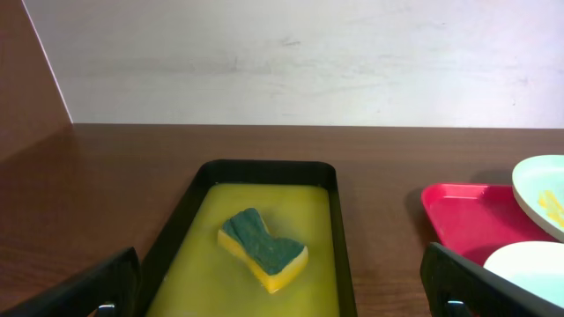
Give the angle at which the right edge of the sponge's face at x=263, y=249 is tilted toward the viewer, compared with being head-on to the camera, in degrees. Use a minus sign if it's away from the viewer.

5

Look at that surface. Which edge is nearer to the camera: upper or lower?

Lower.

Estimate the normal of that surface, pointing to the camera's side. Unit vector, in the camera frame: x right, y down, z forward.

(-0.03, -0.85, -0.53)

